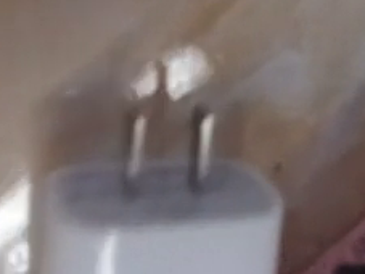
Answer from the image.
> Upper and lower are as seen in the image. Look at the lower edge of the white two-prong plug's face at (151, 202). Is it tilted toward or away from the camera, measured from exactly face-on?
toward the camera
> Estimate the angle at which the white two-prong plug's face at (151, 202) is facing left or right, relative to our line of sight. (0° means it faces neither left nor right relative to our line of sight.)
3° right
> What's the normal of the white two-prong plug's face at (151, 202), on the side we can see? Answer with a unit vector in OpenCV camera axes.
x=0.03, y=-0.91, z=-0.40
